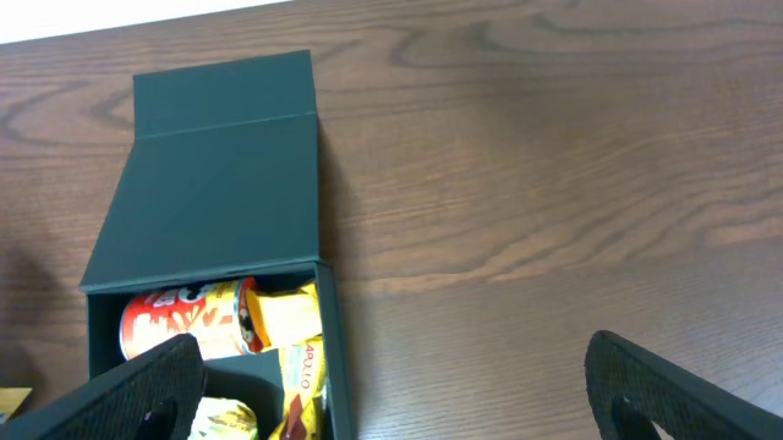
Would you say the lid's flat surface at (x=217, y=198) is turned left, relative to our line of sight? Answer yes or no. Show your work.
Normal (right, down, forward): (-0.07, -0.59, -0.80)
Result: yes

